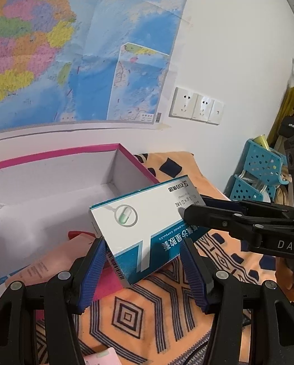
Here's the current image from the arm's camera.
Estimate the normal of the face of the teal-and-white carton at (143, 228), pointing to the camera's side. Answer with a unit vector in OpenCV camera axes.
x=0.42, y=-0.53, z=-0.74

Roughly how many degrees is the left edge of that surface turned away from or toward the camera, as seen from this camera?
Toward by 25 degrees

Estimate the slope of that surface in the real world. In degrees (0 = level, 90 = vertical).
21 degrees

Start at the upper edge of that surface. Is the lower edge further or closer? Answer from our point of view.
Closer

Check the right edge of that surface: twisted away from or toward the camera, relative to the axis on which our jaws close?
Away

